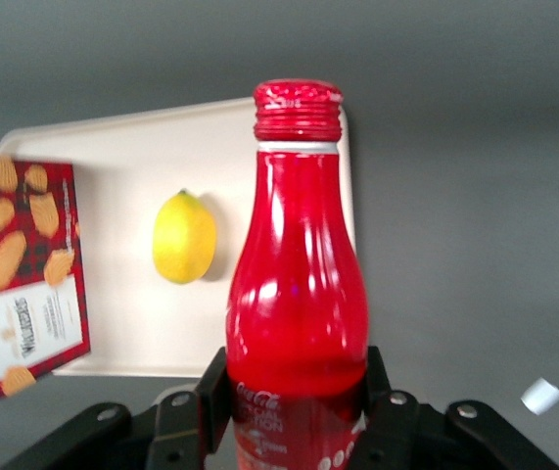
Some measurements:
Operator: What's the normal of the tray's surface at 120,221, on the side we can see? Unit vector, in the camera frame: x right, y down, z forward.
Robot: [-0.30, 0.07, -0.95]
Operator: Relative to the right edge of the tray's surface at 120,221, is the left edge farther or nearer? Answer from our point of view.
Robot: Farther
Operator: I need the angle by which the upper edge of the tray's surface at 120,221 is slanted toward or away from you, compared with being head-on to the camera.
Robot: Toward by 3 deg
